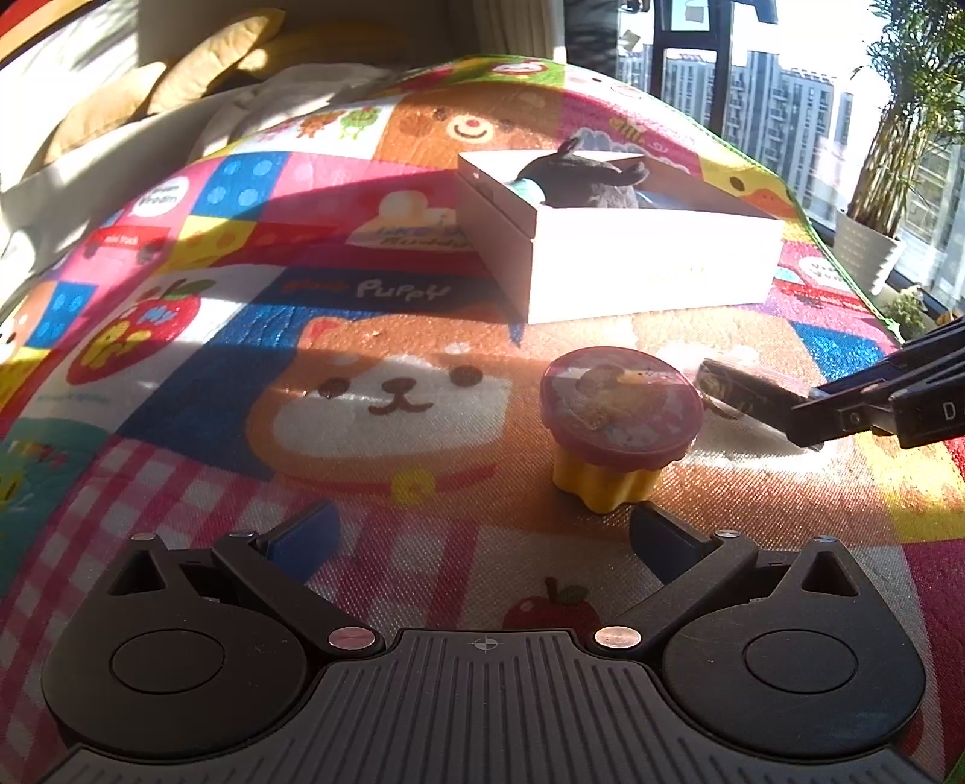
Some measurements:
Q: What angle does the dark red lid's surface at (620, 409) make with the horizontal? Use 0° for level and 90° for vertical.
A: 7°
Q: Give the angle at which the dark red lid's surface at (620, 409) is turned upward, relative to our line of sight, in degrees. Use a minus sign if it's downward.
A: 43
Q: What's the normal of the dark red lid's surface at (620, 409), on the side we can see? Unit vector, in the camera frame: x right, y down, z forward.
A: x=-0.04, y=-0.70, z=-0.71
